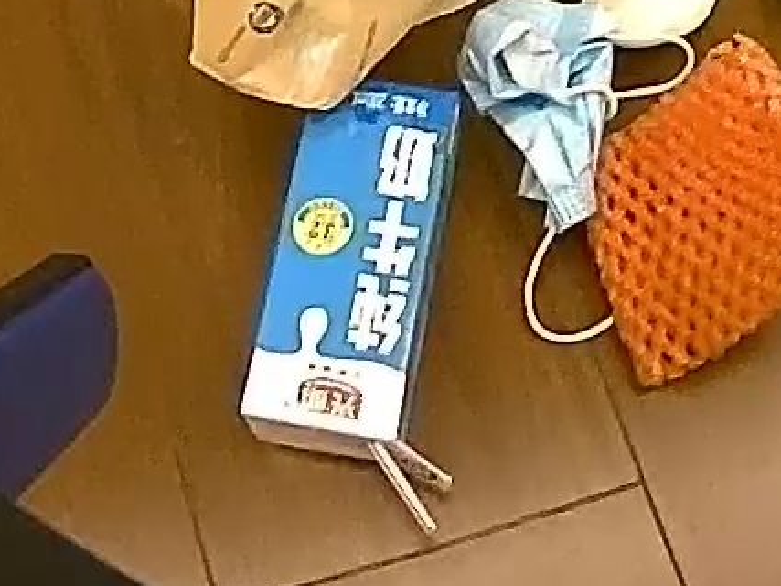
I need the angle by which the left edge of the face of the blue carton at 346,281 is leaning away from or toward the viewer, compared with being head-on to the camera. 4 degrees away from the viewer.
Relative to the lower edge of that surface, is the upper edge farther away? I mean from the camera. Yes.
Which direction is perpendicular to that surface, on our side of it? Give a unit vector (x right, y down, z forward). (-0.04, -0.30, -0.95)
